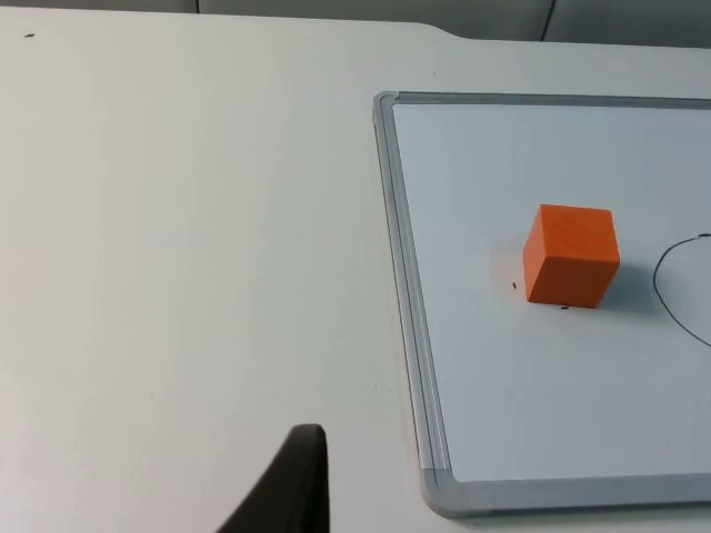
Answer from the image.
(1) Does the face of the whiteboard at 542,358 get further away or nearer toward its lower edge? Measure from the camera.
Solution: Nearer.
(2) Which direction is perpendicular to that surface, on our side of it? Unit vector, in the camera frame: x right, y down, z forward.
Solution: x=0.06, y=-0.65, z=-0.75
